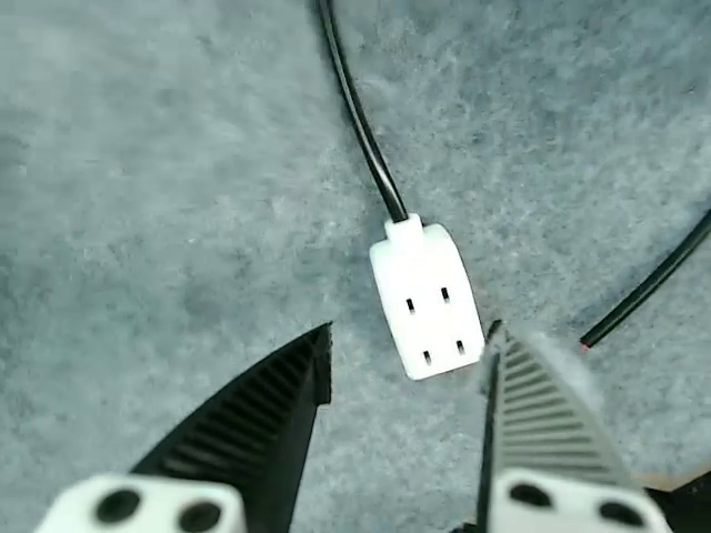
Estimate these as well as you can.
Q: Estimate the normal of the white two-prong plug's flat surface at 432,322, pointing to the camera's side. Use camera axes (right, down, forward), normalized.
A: x=-0.08, y=0.30, z=-0.95
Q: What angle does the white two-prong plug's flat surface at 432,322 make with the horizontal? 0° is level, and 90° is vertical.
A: 11°
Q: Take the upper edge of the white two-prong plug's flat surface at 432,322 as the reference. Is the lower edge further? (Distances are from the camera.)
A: Yes
